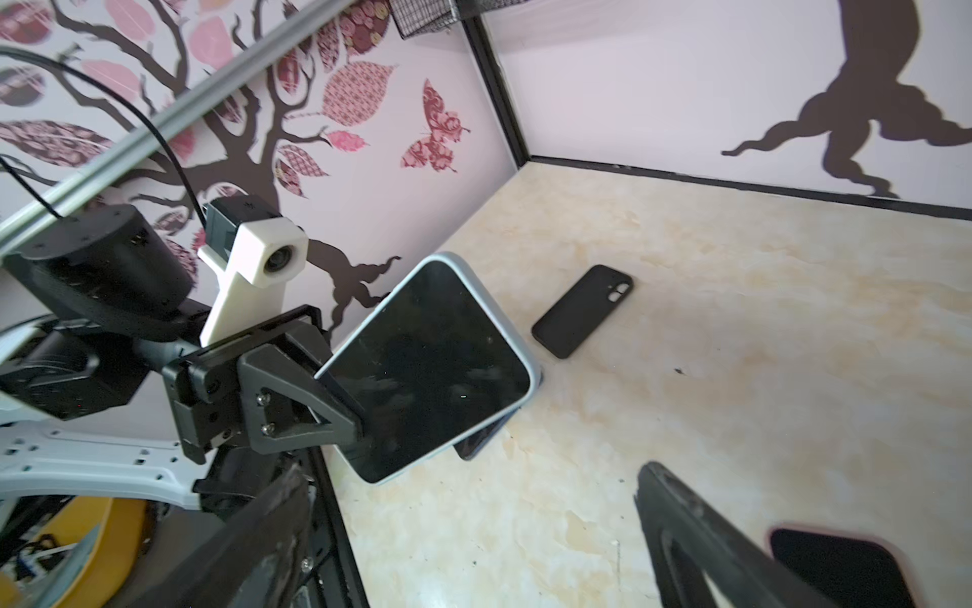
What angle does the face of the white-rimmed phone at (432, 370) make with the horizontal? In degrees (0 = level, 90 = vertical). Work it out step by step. Normal (right, down, forward): x=-0.39, y=0.33, z=-0.86
Up: x=-0.41, y=-0.63, z=-0.67
Result: 58°
